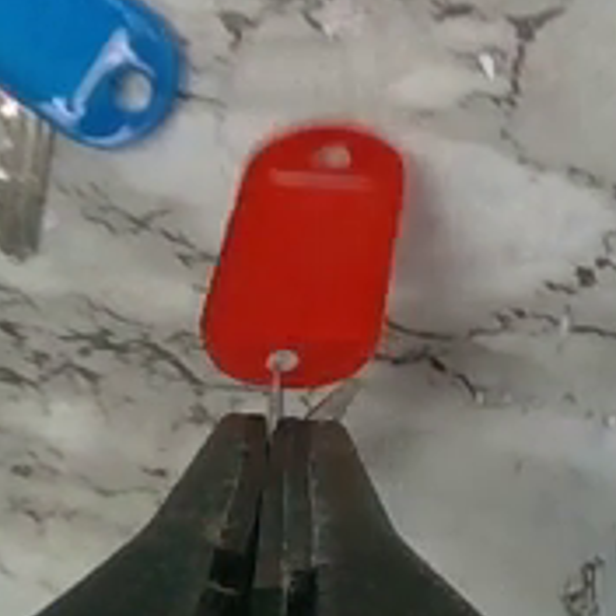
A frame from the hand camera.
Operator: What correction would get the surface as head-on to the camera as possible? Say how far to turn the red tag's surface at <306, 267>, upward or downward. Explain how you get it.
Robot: Normal (right, down, forward): x=0.19, y=-0.56, z=-0.80
Result: turn it 37 deg downward
